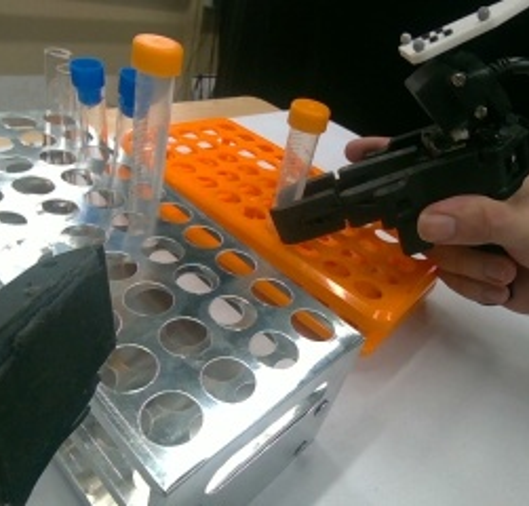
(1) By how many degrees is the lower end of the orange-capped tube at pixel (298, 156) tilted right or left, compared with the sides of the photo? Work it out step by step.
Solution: Ends: lower (284, 210); upper (312, 100)
Result: 14 deg left
